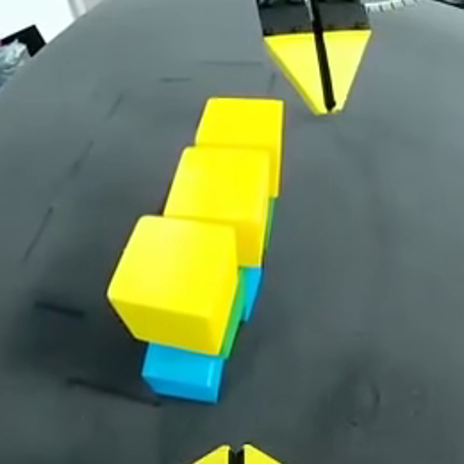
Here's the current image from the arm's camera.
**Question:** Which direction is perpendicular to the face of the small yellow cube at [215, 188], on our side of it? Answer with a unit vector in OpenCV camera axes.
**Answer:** [-0.08, -0.55, -0.83]

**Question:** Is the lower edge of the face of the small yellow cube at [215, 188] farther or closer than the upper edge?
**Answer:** closer

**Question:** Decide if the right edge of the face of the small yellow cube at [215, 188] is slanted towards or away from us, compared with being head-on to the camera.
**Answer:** towards us

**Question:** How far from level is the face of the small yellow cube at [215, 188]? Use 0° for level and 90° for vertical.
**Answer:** 3°

